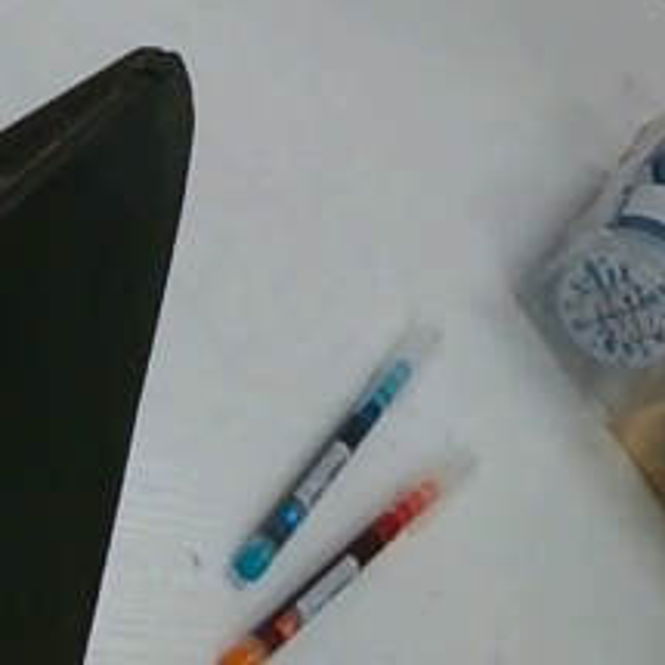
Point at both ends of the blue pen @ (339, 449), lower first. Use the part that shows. (237, 581) and (432, 328)
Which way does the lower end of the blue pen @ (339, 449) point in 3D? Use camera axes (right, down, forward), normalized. [-0.46, 0.49, -0.73]
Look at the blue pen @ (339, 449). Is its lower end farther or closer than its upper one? Closer.
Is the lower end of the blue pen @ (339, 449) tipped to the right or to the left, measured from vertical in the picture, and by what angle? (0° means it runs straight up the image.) To the left by 38°.
